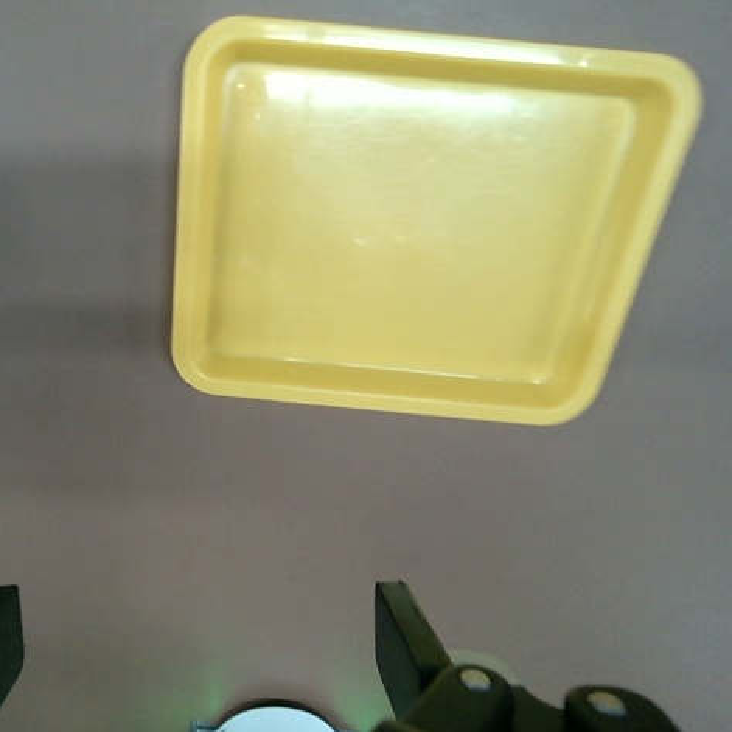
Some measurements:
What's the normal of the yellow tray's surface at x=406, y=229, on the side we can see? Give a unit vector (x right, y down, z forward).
[0.15, 0.39, -0.91]
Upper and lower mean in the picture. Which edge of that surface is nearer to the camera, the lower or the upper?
the upper edge
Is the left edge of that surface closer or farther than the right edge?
closer
